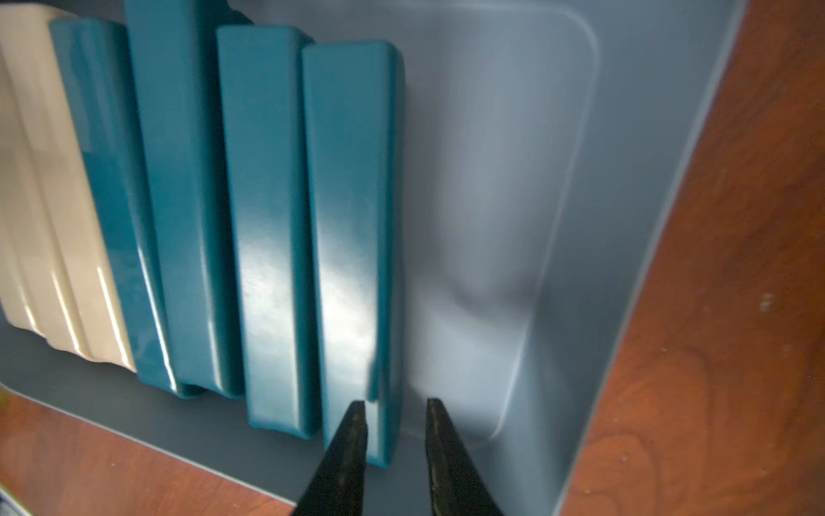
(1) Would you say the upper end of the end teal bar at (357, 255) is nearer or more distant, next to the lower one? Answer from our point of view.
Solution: Nearer
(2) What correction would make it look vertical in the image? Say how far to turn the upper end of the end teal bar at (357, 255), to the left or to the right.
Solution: Turn it 2° to the right
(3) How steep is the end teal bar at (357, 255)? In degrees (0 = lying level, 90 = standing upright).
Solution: 0°
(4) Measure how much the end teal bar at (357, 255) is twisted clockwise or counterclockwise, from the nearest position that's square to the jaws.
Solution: 0°
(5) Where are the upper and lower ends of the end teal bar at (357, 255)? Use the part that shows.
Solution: (348, 39) and (366, 469)
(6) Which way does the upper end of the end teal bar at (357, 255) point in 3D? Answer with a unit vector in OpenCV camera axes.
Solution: (0.01, -0.96, -0.27)
